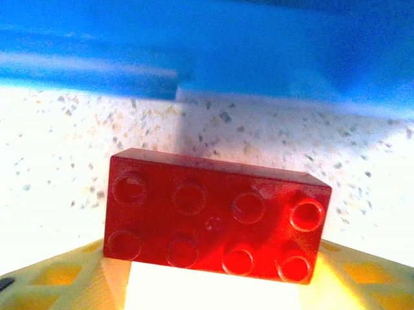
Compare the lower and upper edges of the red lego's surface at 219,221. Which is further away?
The lower edge
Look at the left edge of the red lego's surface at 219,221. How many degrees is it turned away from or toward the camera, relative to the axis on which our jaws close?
Away from the camera by 1 deg
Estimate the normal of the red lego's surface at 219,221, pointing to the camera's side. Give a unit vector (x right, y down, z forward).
(-0.03, 0.09, -1.00)
